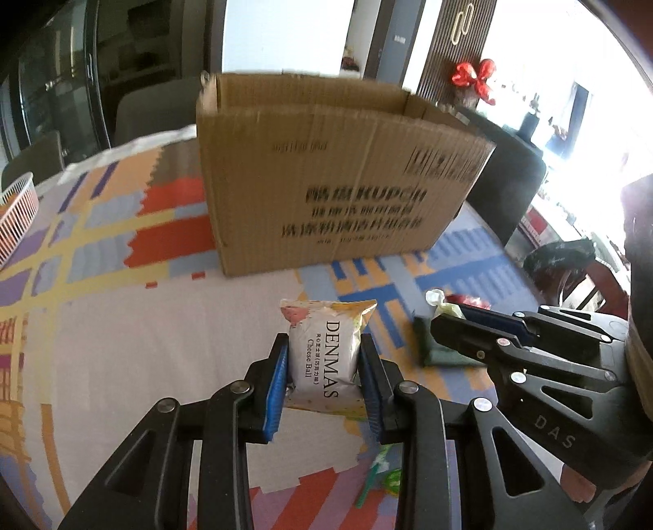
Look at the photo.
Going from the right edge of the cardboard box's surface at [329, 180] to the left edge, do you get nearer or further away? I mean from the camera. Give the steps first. Normal (right, down, forward): x=0.27, y=0.80, z=-0.54
Result: nearer
